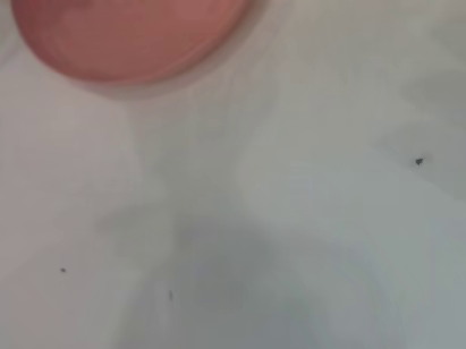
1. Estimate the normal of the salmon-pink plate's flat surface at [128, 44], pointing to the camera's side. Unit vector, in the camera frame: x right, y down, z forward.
x=-0.39, y=-0.37, z=-0.84
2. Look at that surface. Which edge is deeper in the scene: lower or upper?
upper
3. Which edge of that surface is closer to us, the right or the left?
right
